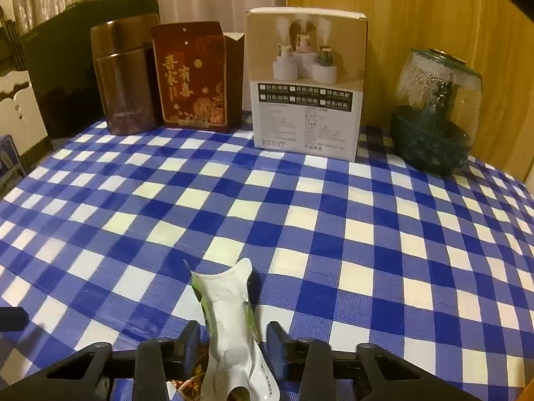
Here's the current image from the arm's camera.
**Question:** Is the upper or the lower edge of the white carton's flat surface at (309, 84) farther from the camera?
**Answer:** The lower edge

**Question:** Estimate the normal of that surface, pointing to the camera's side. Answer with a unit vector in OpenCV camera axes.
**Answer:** [-0.26, 0.56, -0.79]

